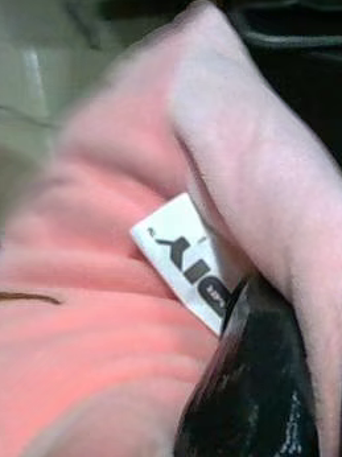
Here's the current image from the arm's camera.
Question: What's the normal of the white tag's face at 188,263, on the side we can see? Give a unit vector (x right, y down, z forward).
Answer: (-0.32, -0.35, -0.88)

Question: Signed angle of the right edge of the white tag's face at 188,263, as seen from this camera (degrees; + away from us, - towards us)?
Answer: -18

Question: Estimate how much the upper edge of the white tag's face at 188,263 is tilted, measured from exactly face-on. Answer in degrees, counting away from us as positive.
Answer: 18

